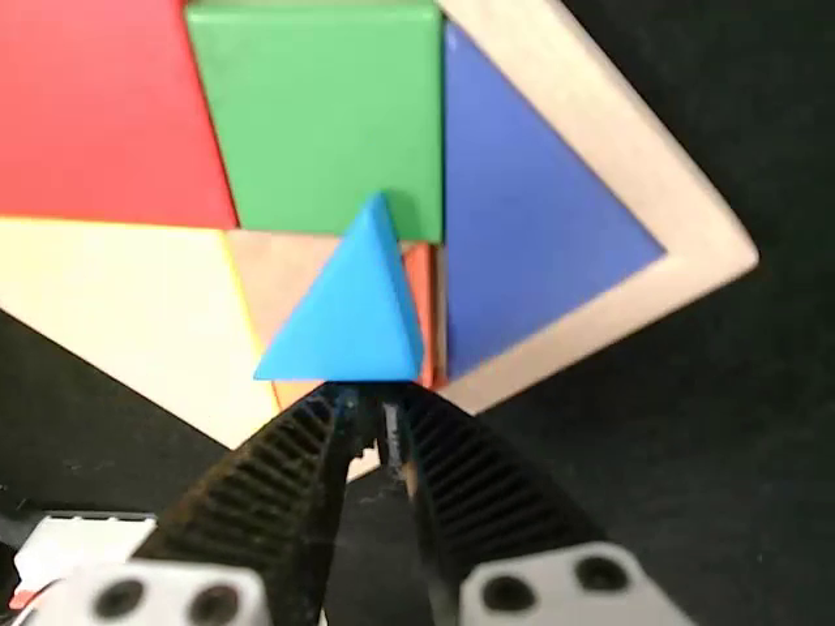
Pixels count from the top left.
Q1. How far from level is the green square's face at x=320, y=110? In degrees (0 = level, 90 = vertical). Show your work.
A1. Normal (right, down, forward): [-0.16, 0.63, -0.76]
Up: [-0.16, 0.63, -0.76]
Result: 0 degrees

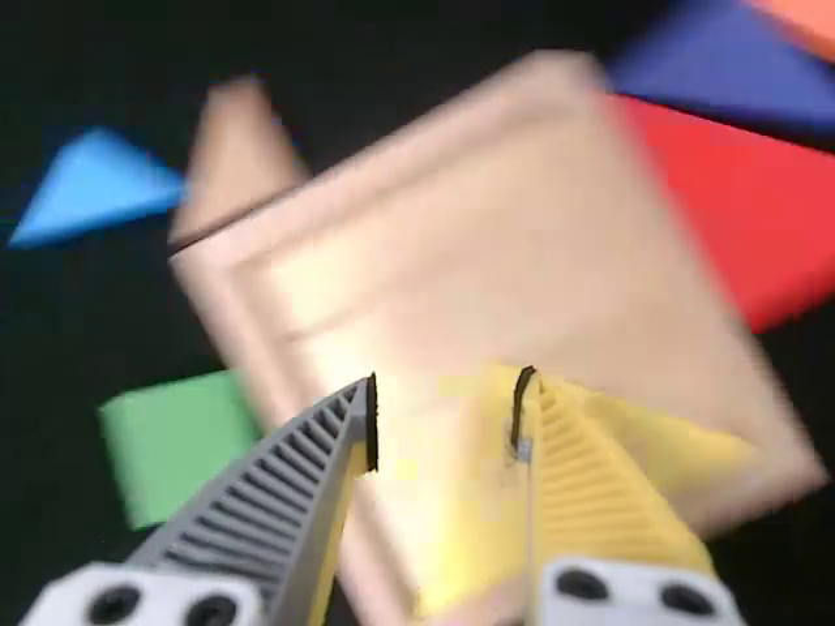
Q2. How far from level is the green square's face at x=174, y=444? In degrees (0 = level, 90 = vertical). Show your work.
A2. Normal (right, down, forward): [-0.01, -0.03, -1.00]
Up: [-0.03, -0.03, -1.00]
Result: 1 degree

